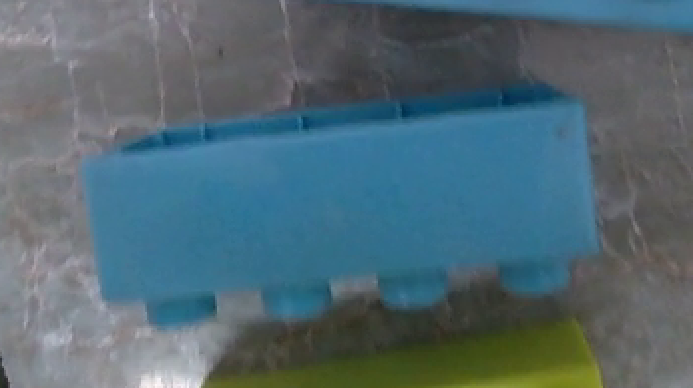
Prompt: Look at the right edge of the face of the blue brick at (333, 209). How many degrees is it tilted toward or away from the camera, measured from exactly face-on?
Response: toward by 8 degrees

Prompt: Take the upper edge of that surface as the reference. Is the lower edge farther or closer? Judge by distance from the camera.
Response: farther

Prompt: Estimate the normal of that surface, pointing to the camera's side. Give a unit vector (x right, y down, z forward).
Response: (-0.11, 0.23, -0.97)

